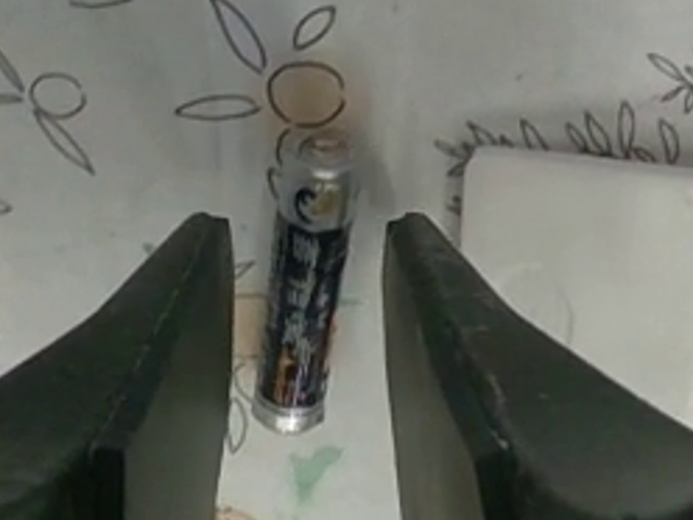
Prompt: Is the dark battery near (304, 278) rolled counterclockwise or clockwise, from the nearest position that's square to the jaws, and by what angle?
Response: Clockwise by 8 degrees

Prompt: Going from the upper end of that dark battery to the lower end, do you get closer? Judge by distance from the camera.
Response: Nope

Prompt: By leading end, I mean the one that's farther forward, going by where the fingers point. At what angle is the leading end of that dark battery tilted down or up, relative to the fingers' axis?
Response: Up by 57 degrees

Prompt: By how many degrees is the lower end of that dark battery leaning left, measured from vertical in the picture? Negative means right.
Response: 7

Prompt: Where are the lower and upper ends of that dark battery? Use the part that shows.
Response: (286, 432) and (322, 129)

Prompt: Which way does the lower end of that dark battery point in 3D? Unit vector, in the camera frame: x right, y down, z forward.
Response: x=-0.12, y=0.90, z=0.42

